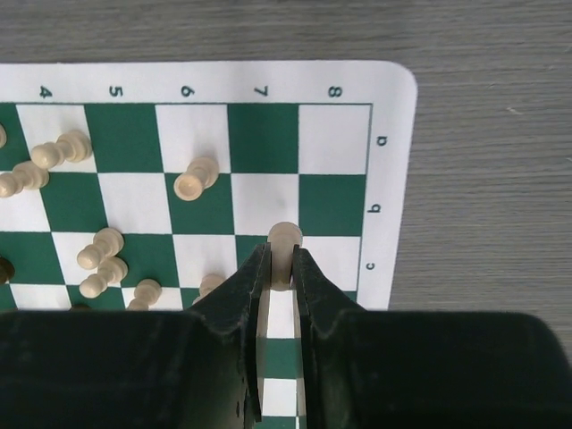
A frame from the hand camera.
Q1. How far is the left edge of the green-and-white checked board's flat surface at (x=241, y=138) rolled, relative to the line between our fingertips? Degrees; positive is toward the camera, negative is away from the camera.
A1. -1

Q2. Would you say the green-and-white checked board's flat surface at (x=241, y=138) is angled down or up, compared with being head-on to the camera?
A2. Down.

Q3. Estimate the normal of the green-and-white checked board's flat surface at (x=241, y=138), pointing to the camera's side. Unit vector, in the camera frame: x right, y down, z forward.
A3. (-0.03, 0.37, -0.93)

